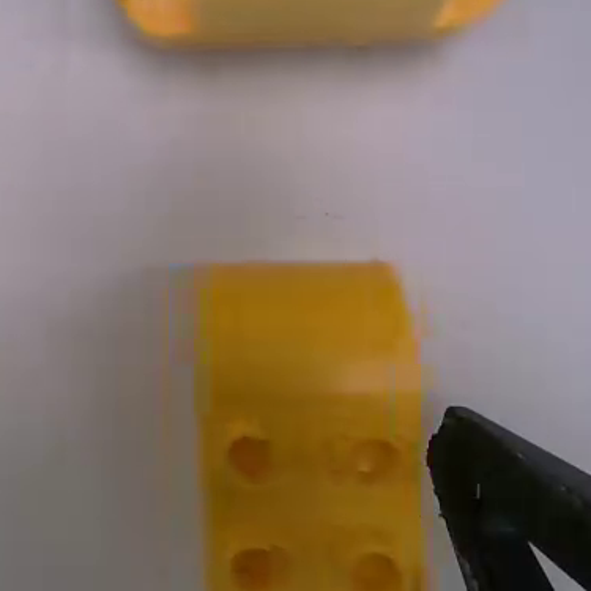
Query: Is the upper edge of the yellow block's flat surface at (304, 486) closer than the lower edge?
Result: Yep.
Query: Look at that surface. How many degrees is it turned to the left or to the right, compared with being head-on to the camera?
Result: Right by 8°.
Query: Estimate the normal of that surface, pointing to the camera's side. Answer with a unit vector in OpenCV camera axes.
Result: (0.13, 0.17, -0.98)
